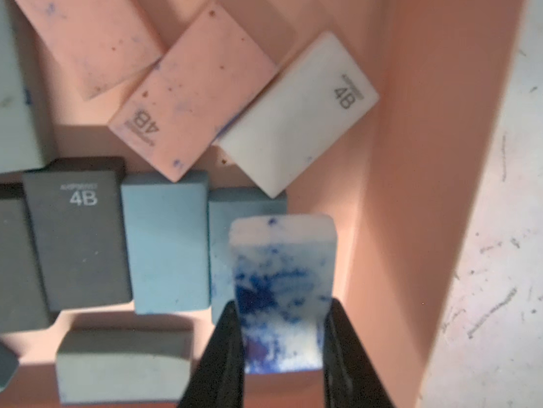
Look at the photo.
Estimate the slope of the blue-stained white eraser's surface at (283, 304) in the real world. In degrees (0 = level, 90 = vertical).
5 degrees.

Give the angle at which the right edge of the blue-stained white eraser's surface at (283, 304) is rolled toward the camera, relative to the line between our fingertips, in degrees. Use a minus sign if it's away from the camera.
-3

